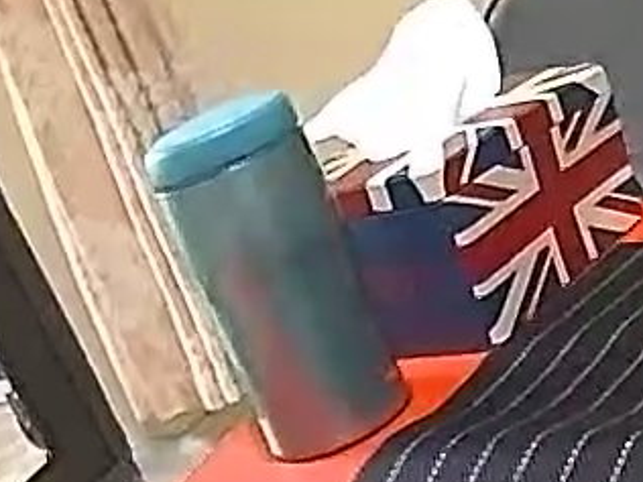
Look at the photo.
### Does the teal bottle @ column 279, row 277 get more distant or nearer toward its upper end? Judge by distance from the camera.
nearer

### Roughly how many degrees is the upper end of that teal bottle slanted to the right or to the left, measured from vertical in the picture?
left by 22°

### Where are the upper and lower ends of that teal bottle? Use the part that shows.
column 211, row 107 and column 350, row 448

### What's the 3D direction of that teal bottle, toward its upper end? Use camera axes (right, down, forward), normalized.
x=-0.35, y=-0.90, z=-0.26

